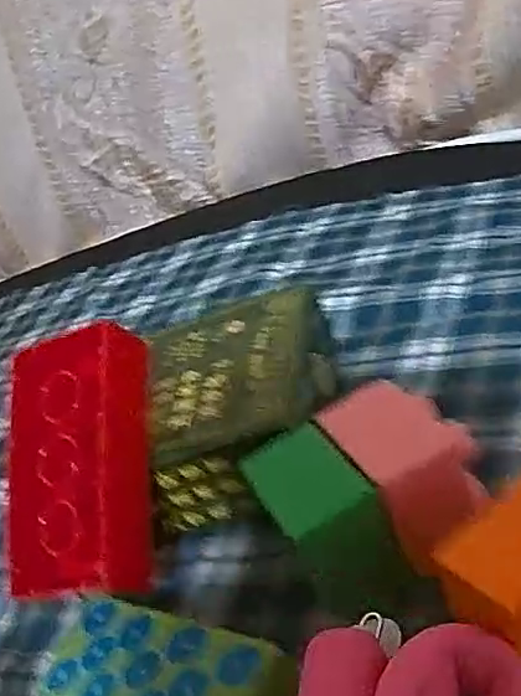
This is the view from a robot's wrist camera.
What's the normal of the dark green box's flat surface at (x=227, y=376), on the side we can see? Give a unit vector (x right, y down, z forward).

[-0.39, -0.77, -0.51]

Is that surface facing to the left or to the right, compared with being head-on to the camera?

Left.

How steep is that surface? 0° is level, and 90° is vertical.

3 degrees.

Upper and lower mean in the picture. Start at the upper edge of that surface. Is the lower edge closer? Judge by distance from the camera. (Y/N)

Y

